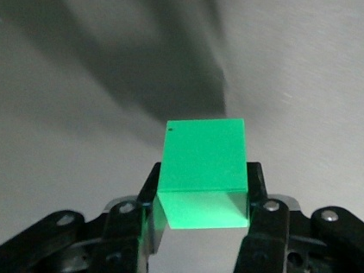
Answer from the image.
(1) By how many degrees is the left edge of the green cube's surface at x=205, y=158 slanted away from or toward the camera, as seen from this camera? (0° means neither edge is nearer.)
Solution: away by 4°
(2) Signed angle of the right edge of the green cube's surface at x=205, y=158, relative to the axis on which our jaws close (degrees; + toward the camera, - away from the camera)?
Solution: -1
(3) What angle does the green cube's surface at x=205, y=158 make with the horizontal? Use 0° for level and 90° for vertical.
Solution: 90°
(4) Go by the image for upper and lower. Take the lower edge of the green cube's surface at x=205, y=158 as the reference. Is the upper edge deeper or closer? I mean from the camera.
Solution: deeper
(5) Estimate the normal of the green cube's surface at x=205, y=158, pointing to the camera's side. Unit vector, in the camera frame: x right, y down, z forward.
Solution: (-0.11, -0.58, -0.81)
